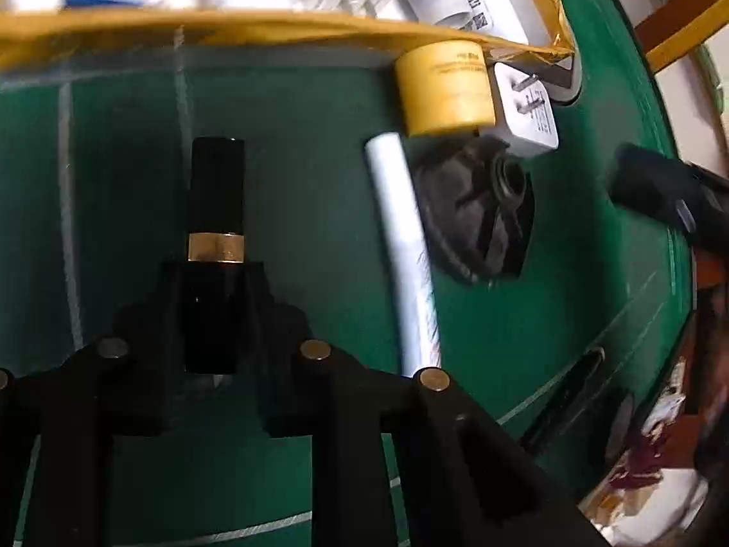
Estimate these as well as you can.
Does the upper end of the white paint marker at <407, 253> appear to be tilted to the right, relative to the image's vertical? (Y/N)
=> N
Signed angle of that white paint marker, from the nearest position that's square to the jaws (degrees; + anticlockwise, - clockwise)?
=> 10
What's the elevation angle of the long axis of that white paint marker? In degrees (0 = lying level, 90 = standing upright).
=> 1°
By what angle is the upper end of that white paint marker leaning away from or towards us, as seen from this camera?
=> 1° towards
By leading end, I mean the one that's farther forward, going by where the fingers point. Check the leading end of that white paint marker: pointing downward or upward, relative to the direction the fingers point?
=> Up
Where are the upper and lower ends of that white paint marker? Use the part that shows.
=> <379, 134> and <422, 374>
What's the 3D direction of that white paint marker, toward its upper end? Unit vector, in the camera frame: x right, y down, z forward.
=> [-0.19, -0.98, -0.05]
